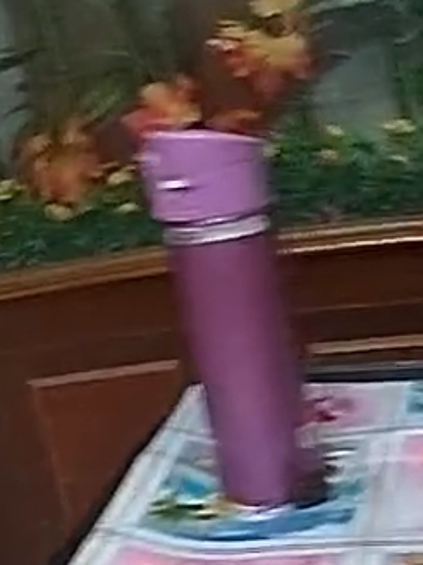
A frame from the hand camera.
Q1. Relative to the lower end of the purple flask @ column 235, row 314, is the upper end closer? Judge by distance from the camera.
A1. yep

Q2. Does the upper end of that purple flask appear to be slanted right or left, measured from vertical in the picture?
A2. left

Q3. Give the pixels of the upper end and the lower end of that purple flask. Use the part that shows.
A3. column 192, row 122 and column 275, row 507

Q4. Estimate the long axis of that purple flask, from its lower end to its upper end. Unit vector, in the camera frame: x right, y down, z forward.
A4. x=-0.20, y=-0.95, z=-0.23

